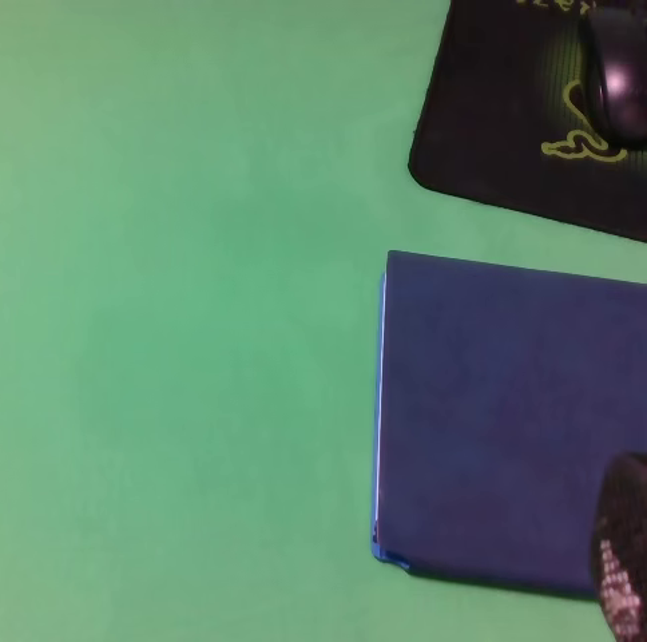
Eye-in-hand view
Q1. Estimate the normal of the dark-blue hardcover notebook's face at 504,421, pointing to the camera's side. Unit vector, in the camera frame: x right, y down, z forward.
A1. (0.13, -0.48, -0.87)

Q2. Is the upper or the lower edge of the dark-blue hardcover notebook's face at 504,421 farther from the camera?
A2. The upper edge

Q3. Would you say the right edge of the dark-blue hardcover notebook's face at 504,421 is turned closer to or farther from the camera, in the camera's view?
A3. Farther from the camera

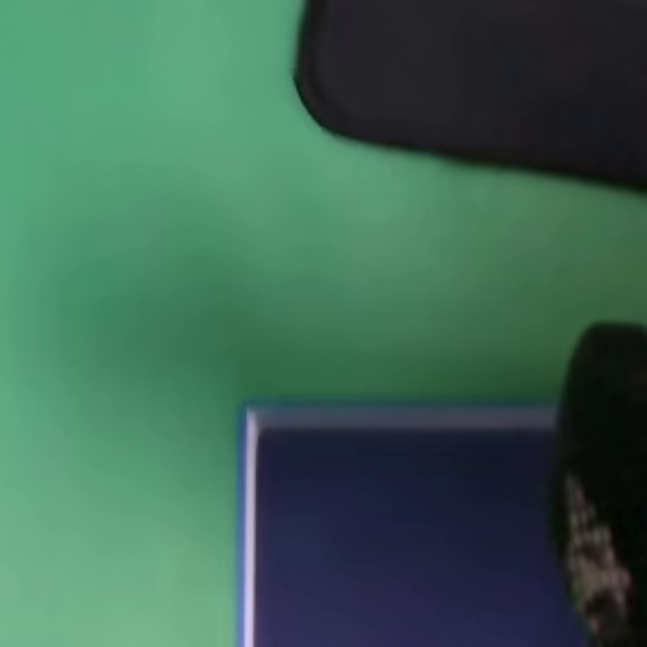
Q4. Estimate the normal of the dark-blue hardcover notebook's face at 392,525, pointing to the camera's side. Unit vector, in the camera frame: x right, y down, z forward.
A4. (0.26, 0.31, -0.92)

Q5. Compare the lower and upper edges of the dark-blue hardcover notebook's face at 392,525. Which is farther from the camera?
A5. The lower edge

